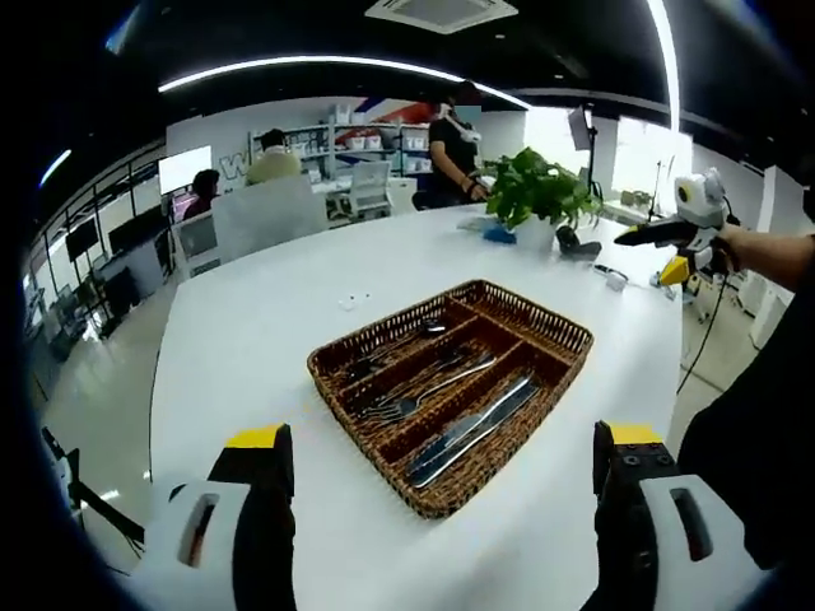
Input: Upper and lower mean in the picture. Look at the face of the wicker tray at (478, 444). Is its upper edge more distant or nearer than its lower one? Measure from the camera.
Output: more distant
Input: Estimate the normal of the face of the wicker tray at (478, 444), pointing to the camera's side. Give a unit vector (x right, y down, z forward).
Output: (-0.03, -0.85, -0.53)
